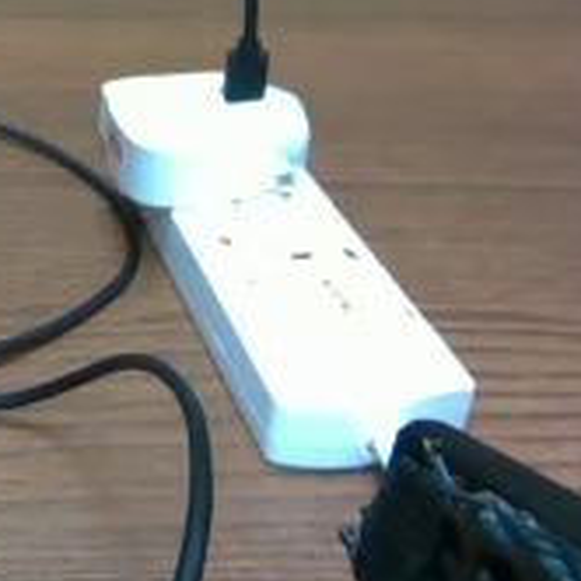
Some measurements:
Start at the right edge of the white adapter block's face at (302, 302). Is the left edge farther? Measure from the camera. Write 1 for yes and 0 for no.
0
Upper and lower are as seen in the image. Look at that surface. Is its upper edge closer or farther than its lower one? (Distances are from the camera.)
farther
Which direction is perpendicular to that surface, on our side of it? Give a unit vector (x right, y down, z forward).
[0.14, -0.77, -0.62]
